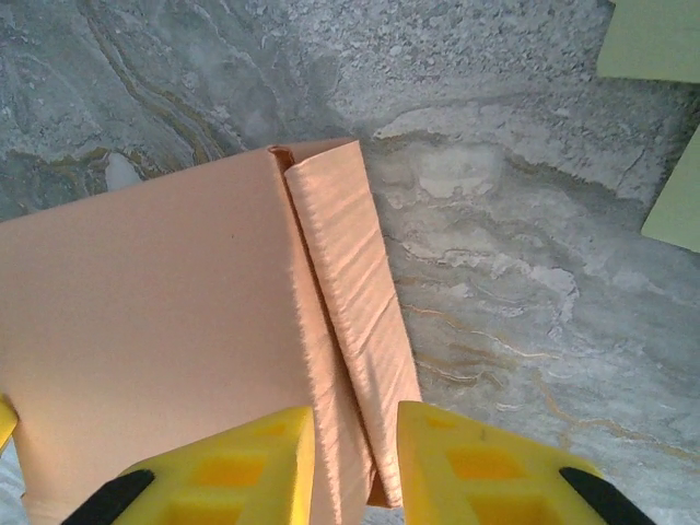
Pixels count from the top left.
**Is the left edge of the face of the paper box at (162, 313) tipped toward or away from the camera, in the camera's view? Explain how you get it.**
Normal (right, down, forward): [-0.40, 0.18, -0.90]
Result: away from the camera

